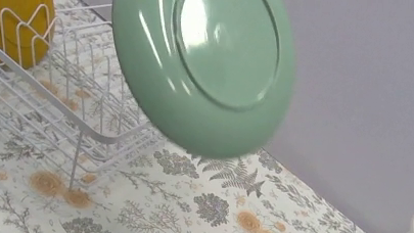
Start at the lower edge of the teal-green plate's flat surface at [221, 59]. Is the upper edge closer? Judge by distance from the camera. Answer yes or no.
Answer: No.
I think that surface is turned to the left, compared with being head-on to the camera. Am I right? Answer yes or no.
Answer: No.
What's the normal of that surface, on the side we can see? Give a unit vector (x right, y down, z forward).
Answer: [0.50, -0.25, -0.83]
